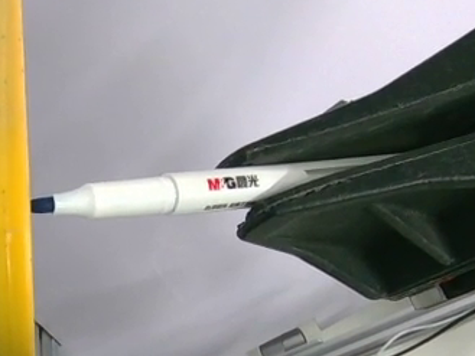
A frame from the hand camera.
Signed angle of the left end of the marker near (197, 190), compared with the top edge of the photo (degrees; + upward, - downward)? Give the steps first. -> Ends: left (32, 213); right (387, 164)
Result: -8
